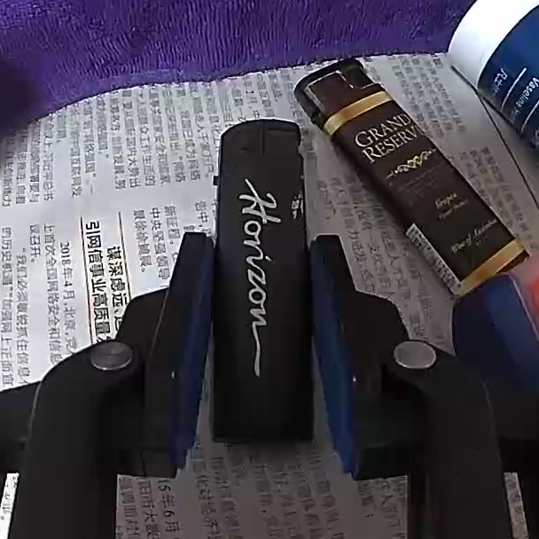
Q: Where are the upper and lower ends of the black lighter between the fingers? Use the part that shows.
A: (x=257, y=120) and (x=266, y=441)
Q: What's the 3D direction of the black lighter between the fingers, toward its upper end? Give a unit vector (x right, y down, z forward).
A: (-0.03, -0.96, 0.28)
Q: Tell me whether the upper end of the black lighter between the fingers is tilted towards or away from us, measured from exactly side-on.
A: Away
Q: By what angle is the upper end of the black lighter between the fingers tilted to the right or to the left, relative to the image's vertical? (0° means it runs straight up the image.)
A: 2° left
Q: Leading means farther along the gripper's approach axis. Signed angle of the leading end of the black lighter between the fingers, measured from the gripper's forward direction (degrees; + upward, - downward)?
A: 42
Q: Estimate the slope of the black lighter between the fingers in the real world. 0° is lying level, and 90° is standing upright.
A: 7°
